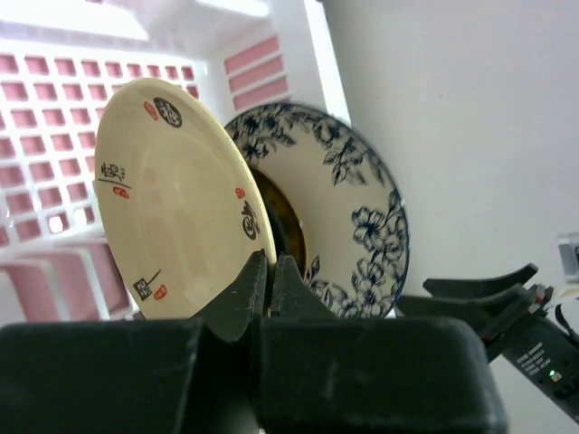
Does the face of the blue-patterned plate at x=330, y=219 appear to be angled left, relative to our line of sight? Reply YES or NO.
YES

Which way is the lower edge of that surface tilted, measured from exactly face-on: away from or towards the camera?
away

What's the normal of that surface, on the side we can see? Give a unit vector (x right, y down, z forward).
(-0.59, 0.27, -0.76)

